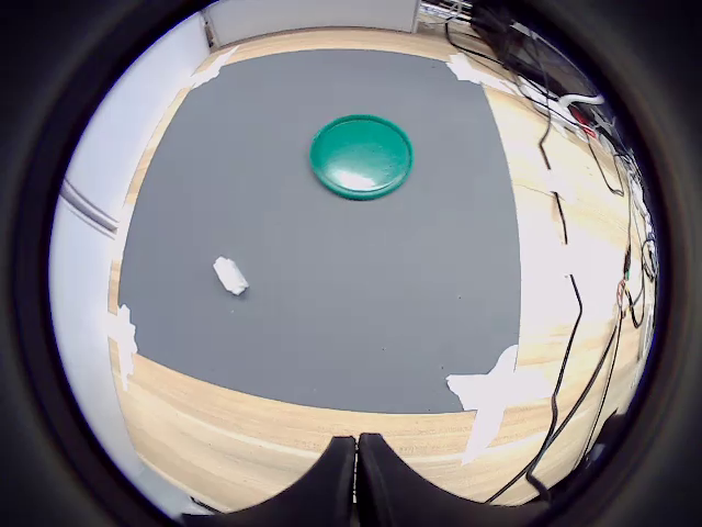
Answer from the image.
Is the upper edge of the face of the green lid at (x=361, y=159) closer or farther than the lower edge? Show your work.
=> Normal (right, down, forward): x=-0.01, y=-0.21, z=-0.98
Result: Farther
